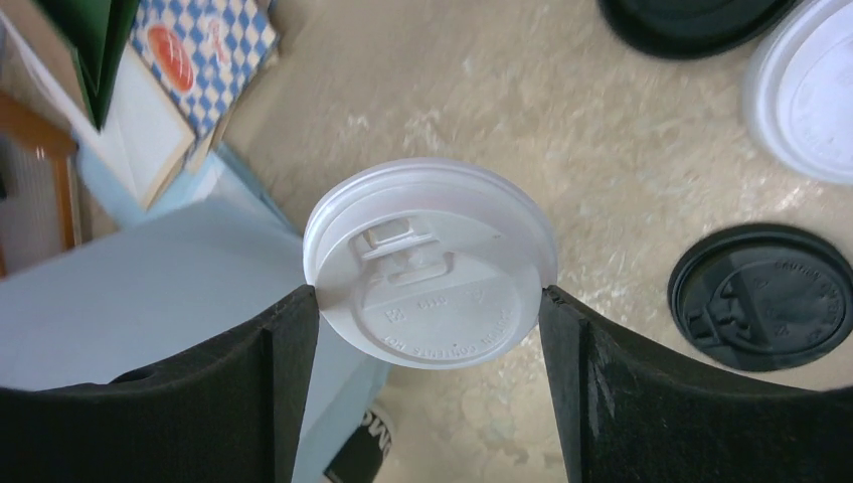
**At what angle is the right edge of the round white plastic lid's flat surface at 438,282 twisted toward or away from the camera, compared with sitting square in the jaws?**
toward by 2 degrees

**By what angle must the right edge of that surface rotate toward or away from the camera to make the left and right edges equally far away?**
turn it away from the camera by 2 degrees

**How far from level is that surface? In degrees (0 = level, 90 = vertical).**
24 degrees

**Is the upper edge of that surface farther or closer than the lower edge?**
closer

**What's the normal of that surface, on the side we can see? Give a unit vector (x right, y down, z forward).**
[-0.05, 0.57, -0.82]

